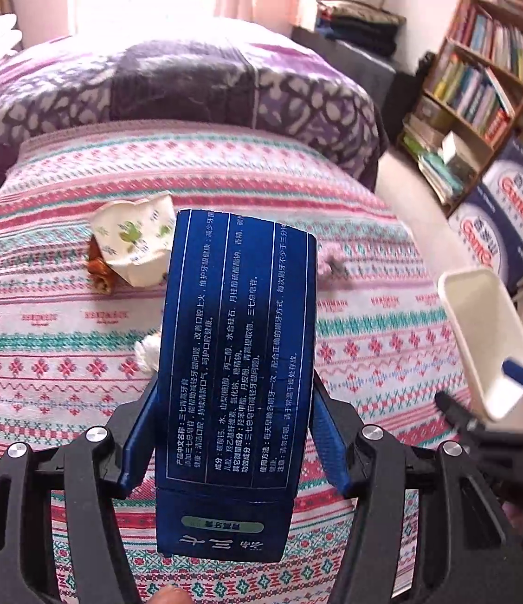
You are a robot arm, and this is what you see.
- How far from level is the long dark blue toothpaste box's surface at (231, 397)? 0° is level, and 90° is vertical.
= 18°.
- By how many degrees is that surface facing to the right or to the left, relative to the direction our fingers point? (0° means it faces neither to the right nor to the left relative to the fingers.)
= 3° to the right.
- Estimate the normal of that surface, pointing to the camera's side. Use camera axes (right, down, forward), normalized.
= [0.15, -0.17, -0.97]
